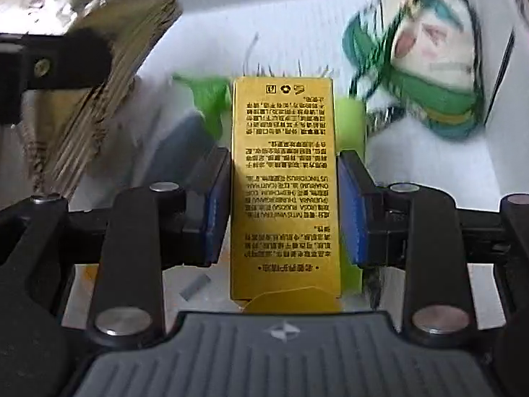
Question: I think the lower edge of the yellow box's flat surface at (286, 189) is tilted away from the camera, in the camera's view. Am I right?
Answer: No

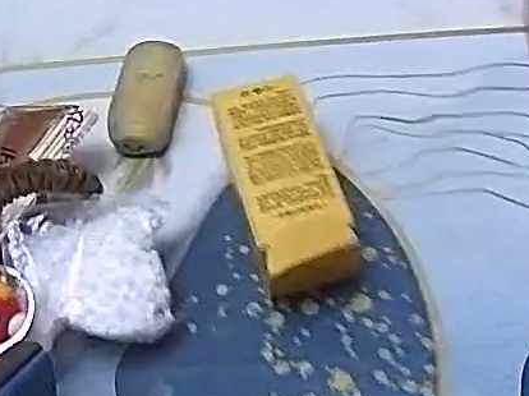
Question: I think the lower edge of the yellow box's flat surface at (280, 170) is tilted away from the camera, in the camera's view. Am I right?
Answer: No

